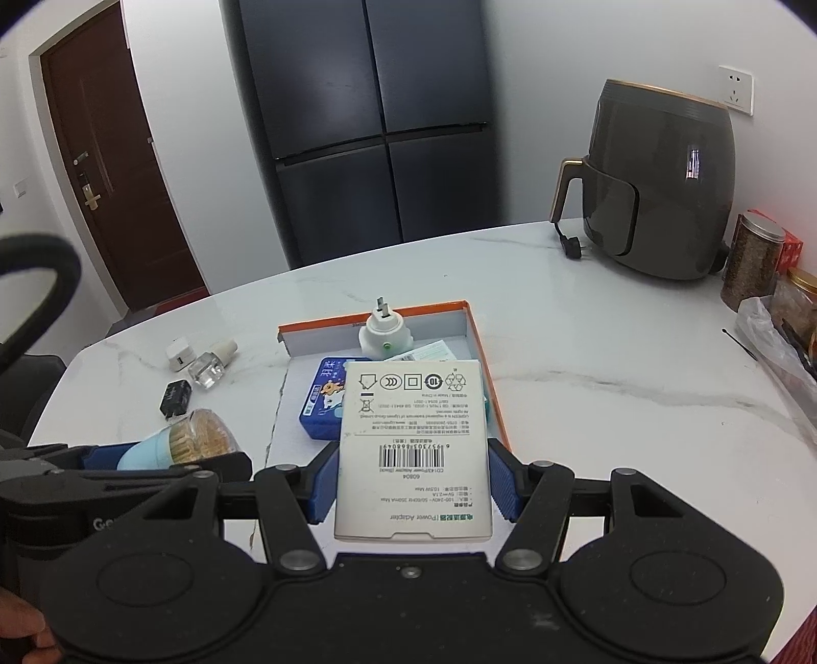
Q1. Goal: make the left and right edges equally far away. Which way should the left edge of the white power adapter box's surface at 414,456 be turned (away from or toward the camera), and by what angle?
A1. Turn it toward the camera by 1°.

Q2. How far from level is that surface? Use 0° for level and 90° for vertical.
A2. 18°.

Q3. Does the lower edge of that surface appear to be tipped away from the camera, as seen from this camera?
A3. Nope.

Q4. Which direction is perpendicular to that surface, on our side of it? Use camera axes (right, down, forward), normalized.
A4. [-0.03, -0.56, -0.83]

